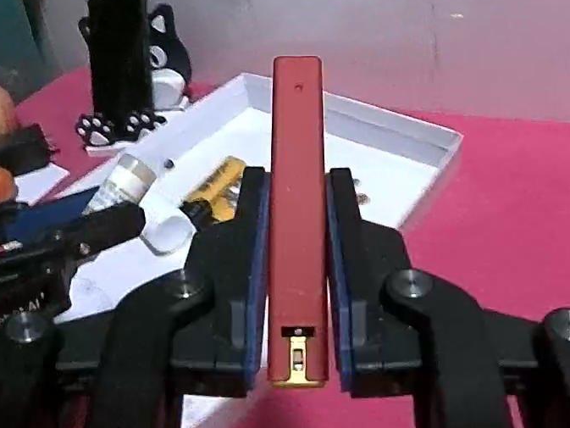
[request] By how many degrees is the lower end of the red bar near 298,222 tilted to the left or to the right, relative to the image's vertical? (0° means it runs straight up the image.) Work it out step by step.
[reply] Ends: lower 296,386; upper 299,57
Result: 0°
